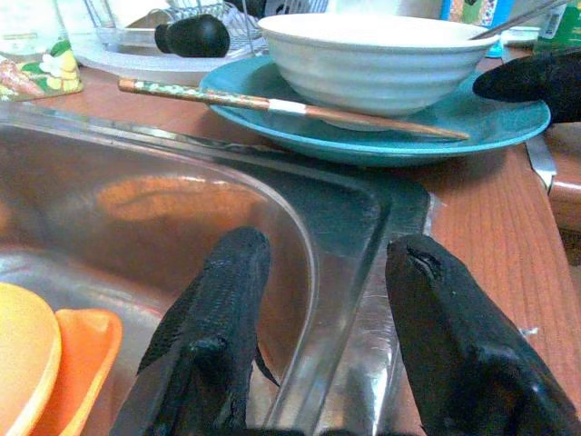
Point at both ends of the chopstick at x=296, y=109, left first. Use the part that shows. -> x=118, y=83 and x=469, y=136
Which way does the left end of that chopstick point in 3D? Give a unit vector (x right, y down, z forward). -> x=-0.98, y=-0.09, z=-0.19
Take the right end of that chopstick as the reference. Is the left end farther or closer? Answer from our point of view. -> Closer.
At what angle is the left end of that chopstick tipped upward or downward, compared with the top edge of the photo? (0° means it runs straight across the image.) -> Up by 9°.
